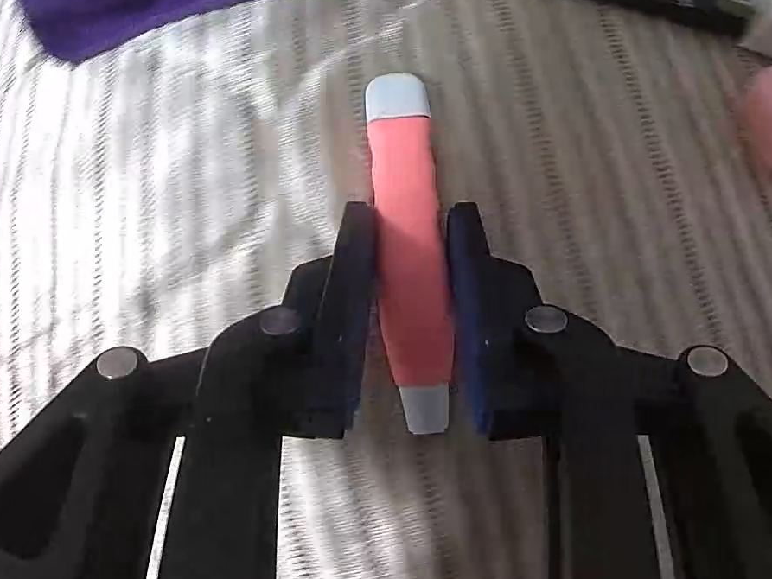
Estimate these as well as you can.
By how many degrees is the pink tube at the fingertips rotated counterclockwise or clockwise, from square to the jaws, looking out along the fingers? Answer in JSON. {"direction": "counterclockwise", "degrees": 8}
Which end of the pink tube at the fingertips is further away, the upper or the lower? the upper end
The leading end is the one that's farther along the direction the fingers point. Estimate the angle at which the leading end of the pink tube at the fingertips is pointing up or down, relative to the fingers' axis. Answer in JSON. {"direction": "up", "degrees": 47}
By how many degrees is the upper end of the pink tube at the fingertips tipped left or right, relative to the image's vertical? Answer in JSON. {"direction": "left", "degrees": 6}
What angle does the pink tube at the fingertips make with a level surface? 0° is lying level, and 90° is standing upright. 3°
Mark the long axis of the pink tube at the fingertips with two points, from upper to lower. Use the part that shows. x=393, y=73 and x=430, y=434
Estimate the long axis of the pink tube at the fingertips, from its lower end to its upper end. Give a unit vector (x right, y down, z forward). (-0.09, -0.99, 0.09)
